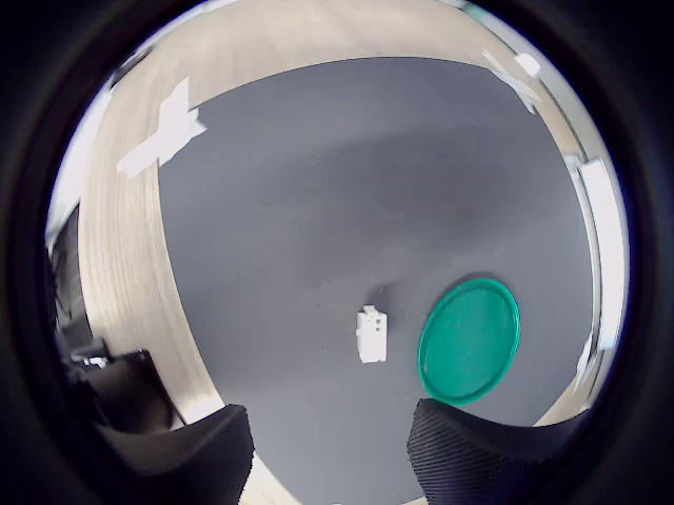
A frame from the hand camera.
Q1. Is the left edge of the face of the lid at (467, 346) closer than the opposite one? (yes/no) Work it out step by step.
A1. Normal (right, down, forward): (0.08, -0.10, -0.99)
Result: Yes.

